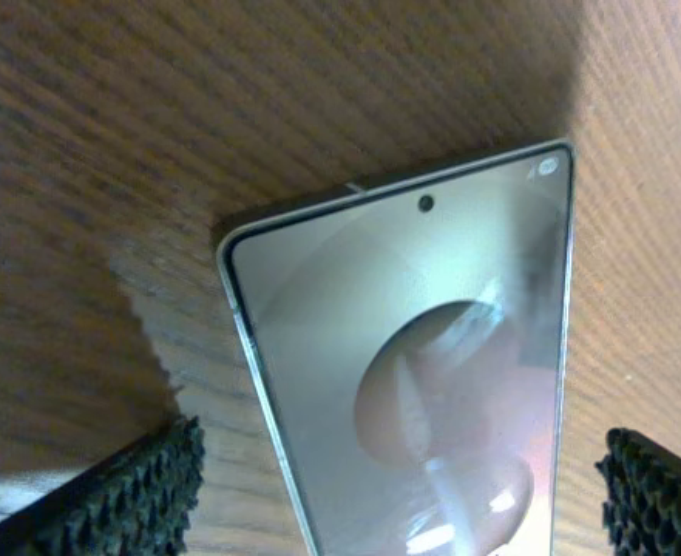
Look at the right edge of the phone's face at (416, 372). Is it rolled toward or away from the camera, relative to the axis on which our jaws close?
away
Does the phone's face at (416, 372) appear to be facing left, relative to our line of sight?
no
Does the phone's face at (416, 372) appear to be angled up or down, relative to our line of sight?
down
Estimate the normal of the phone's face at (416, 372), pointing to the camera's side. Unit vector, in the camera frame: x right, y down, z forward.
[0.38, 0.38, -0.85]
